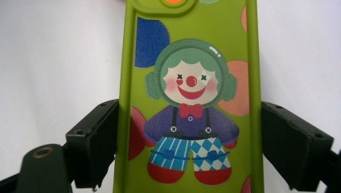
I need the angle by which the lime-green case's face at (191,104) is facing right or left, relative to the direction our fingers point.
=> 1 degree left
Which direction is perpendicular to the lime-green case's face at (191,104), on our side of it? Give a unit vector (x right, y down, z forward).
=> x=-0.01, y=-0.13, z=-0.99
